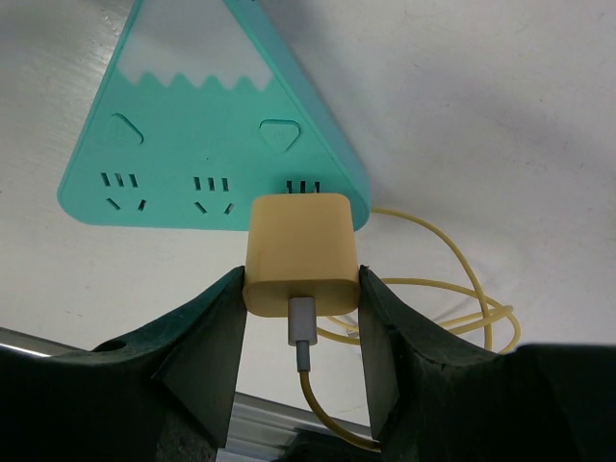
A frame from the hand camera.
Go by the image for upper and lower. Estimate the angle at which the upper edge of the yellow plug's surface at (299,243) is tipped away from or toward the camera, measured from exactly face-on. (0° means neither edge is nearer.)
35° away

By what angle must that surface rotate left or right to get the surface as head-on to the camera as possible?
turn it 4° right

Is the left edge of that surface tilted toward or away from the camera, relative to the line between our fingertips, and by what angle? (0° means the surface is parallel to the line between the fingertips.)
0°

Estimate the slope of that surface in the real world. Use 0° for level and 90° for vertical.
68°

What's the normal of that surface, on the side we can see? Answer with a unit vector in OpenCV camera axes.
[-0.03, -0.60, -0.80]

